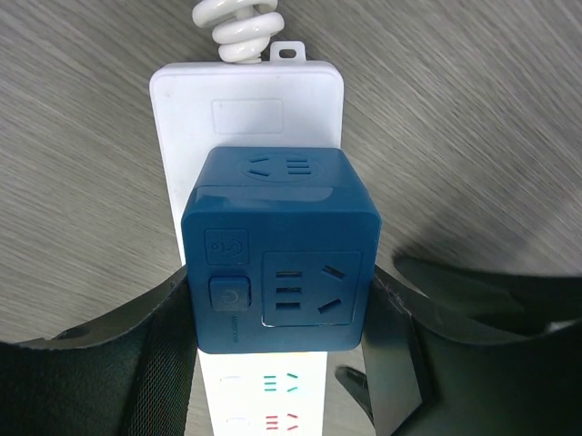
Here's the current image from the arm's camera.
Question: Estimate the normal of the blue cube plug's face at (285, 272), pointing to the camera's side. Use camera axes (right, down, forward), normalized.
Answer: x=0.07, y=0.45, z=-0.89

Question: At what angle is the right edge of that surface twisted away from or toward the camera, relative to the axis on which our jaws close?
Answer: Away from the camera by 3 degrees

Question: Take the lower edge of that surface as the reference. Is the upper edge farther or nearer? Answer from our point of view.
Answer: Nearer

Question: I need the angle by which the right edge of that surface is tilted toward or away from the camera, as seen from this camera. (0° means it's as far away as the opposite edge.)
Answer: Away from the camera by 4 degrees

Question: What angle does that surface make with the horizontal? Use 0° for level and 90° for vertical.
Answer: 3 degrees

